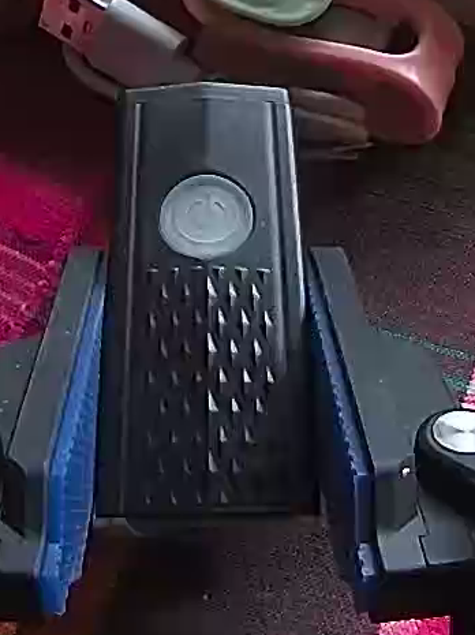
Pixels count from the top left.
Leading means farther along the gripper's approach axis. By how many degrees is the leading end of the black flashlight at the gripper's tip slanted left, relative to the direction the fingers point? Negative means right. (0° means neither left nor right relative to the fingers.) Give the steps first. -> Ends: upper (220, 84); lower (202, 528)
Axis, lower to upper (right, down, forward): (0.02, -0.93, 0.37)
Fingers: (-0.05, -0.53, 0.85)
Result: -3
